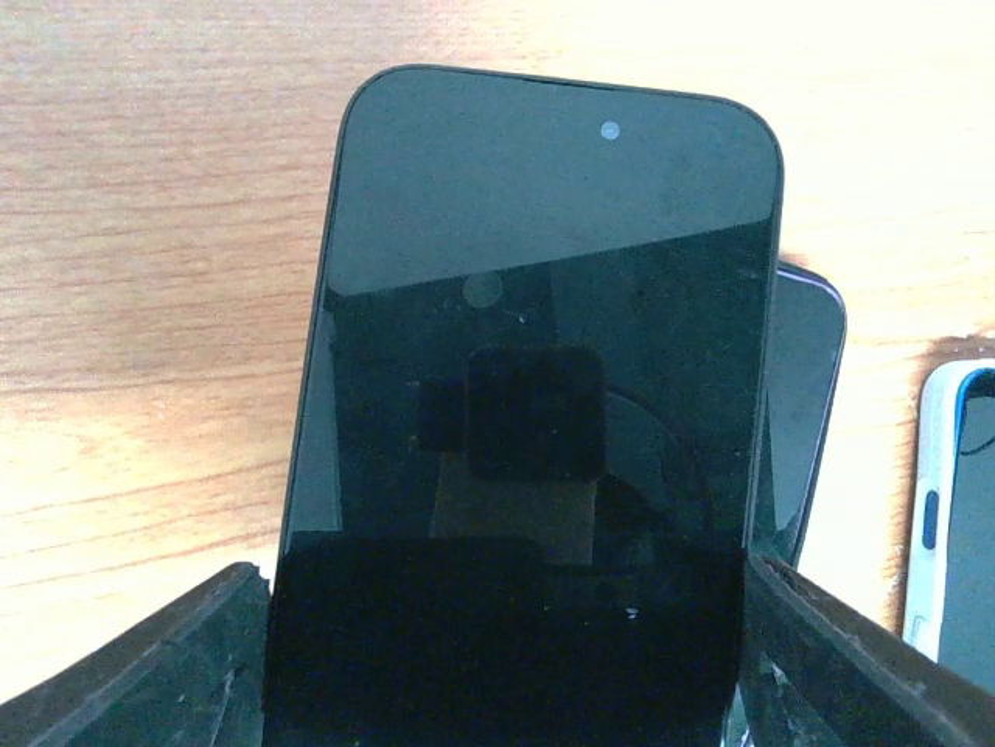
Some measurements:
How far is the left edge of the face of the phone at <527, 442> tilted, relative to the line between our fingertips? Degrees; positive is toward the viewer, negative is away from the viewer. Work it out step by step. Normal (right, down, forward): [0.02, -0.08, -1.00]
Line between the fingertips: [1.00, -0.01, -0.01]
Result: 2
